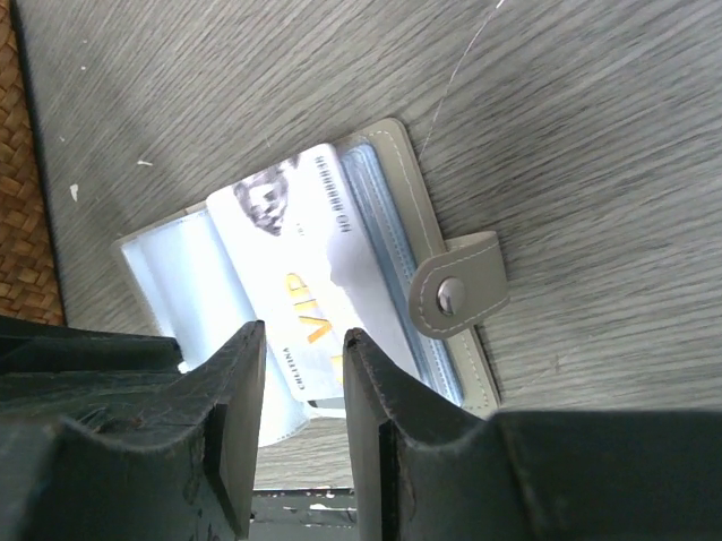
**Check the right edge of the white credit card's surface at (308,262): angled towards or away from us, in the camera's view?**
towards

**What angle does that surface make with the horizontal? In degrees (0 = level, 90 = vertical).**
8 deg

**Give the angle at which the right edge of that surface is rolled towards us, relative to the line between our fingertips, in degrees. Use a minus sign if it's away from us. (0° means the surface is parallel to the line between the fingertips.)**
25

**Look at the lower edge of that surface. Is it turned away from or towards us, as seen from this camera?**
away

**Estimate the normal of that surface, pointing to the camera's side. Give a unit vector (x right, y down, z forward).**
x=-0.34, y=0.35, z=-0.87

